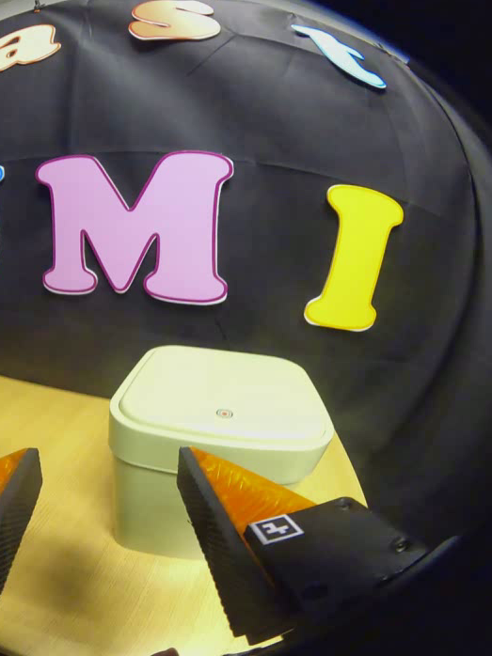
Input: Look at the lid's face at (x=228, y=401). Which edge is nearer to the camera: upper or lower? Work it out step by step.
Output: Normal (right, down, forward): [0.15, -0.95, -0.27]
Result: lower
